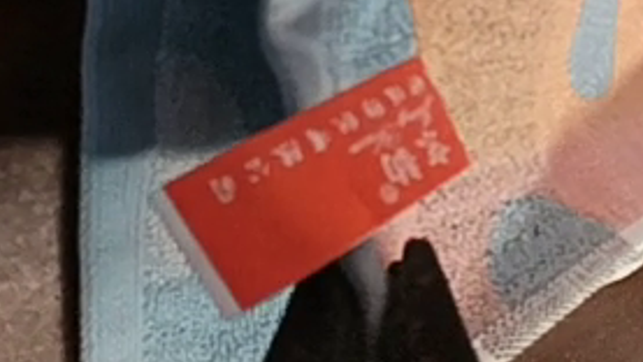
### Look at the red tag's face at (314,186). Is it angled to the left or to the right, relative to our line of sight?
right

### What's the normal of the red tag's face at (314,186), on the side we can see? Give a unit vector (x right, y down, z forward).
(0.33, 0.00, -0.95)

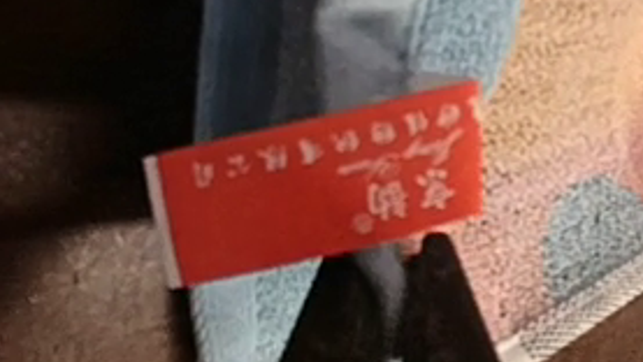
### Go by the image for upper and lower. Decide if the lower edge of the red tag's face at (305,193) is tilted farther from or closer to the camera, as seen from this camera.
farther

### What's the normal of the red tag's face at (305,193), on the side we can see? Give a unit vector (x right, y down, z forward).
(0.14, 0.22, -0.97)

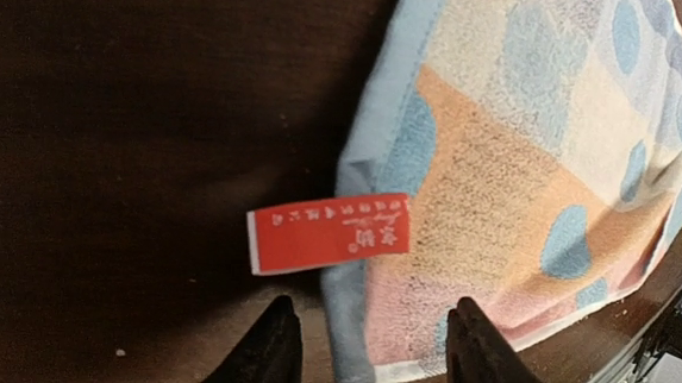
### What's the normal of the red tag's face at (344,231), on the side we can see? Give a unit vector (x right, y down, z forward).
(0.25, 0.09, -0.96)

